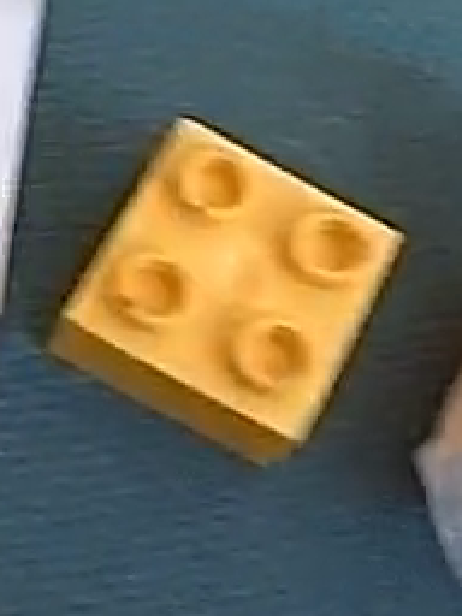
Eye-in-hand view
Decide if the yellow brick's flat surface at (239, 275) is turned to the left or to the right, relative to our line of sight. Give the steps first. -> Normal (right, down, forward): [0.22, -0.19, -0.96]
Result: To the right.
